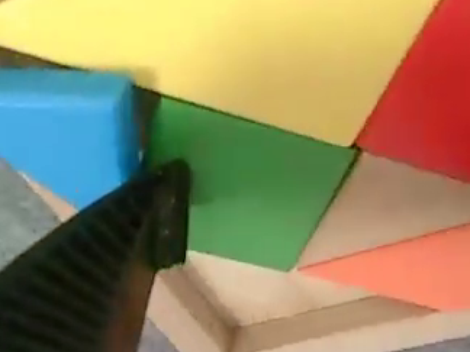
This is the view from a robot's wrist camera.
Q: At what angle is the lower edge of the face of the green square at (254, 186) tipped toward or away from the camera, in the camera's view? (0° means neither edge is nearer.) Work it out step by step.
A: Normal (right, down, forward): x=-0.06, y=0.73, z=-0.68
Result: Away from the camera by 48°
